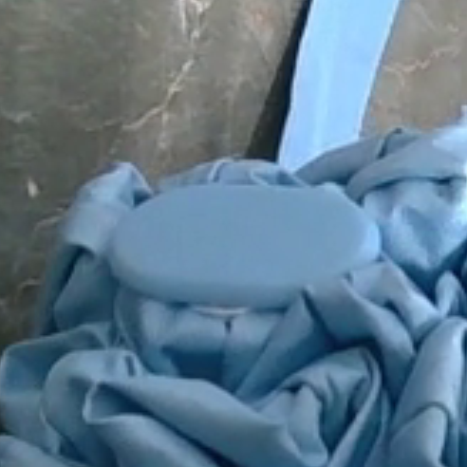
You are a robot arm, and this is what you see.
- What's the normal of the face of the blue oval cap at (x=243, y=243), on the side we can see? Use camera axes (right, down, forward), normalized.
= (-0.16, -0.73, -0.67)
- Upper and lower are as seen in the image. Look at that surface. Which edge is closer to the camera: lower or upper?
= Lower.
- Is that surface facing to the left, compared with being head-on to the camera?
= Yes.
